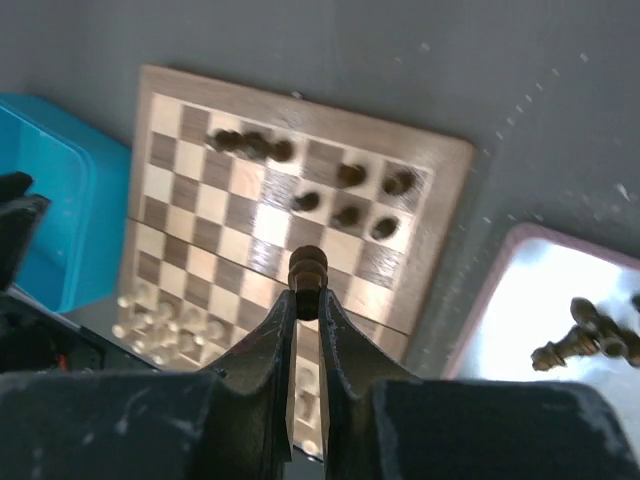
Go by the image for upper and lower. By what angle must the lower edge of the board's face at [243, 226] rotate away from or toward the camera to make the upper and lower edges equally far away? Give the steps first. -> Normal (right, down, forward): (-0.39, 0.18, -0.90)
Result: turn it 11° toward the camera
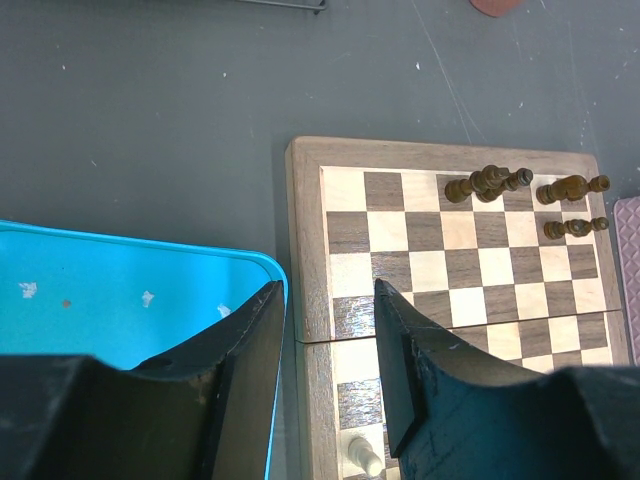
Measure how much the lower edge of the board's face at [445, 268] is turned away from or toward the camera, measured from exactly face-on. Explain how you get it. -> Normal (right, down, forward): (0.28, -0.15, -0.95)
Result: 6° toward
